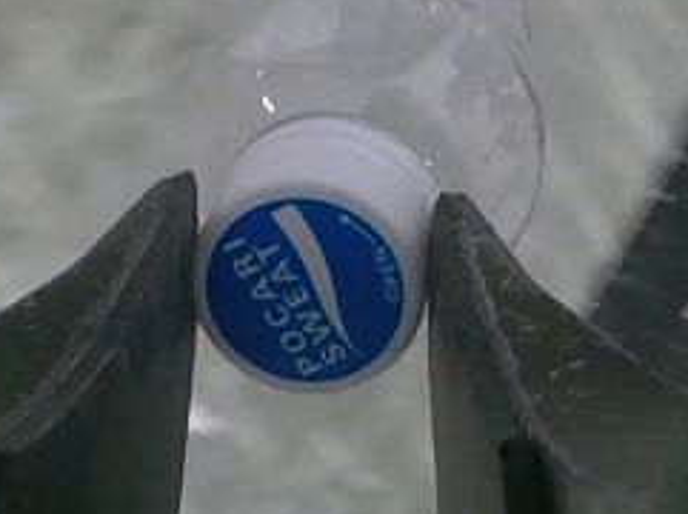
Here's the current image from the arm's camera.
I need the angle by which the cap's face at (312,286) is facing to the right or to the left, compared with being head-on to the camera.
6° left

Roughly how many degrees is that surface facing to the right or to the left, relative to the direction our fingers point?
3° left

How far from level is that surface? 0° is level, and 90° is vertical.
31°

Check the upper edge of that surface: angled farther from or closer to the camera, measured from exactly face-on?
closer

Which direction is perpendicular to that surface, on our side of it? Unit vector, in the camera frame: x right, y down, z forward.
x=-0.07, y=0.35, z=-0.94

